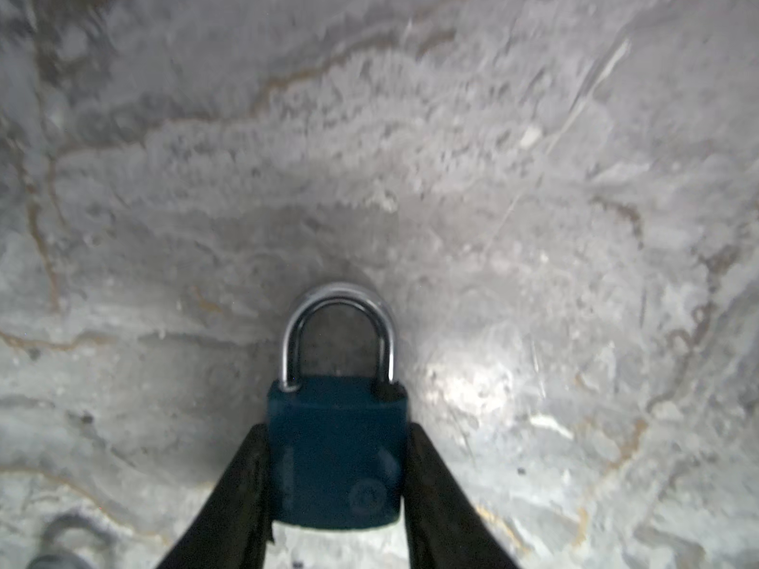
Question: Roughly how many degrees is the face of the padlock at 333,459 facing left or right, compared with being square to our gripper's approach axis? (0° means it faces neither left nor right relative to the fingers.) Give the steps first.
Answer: Normal (right, down, forward): (0.11, 0.10, -0.99)
Fingers: (-0.12, -0.50, 0.86)
Result: Left by 2°

